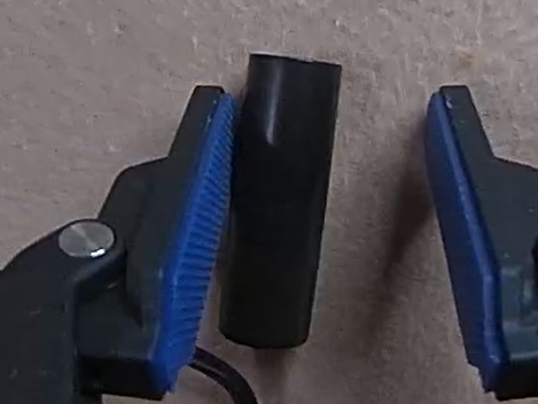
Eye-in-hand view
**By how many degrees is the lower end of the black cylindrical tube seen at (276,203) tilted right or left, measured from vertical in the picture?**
8 degrees left.

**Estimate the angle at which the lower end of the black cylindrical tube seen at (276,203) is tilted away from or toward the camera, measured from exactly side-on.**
7 degrees away from the camera.

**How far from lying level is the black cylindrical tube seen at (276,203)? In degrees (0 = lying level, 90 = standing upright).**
4 degrees.

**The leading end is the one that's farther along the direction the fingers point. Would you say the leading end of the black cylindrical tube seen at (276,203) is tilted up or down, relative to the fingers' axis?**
Up.

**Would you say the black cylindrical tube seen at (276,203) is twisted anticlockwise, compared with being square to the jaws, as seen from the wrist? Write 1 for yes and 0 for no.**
0

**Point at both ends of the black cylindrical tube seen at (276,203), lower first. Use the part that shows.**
(257,348) and (295,58)

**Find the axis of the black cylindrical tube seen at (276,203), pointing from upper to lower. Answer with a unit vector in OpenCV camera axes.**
[-0.13, 0.98, 0.12]

